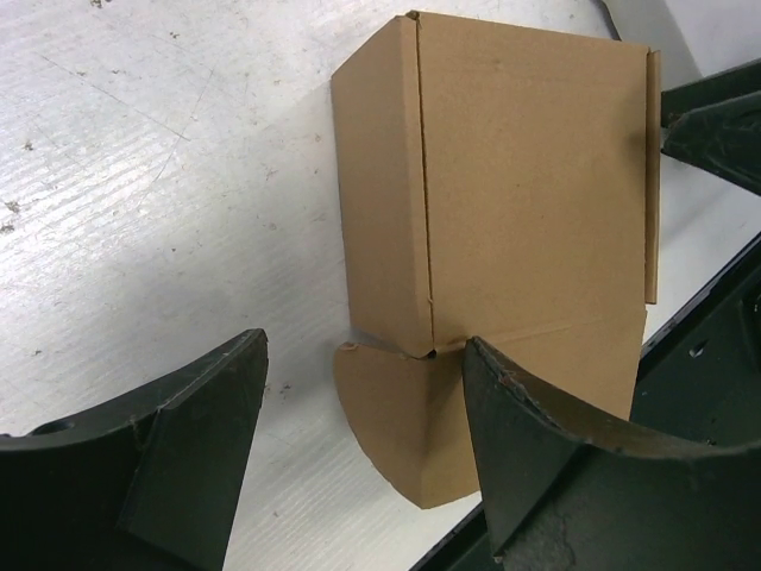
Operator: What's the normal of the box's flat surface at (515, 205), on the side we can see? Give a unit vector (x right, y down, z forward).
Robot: (0.43, 0.11, -0.90)
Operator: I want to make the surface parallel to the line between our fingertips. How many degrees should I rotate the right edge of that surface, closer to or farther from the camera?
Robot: Turn it closer to the camera by 26 degrees.
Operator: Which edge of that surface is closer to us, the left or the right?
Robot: The left edge.
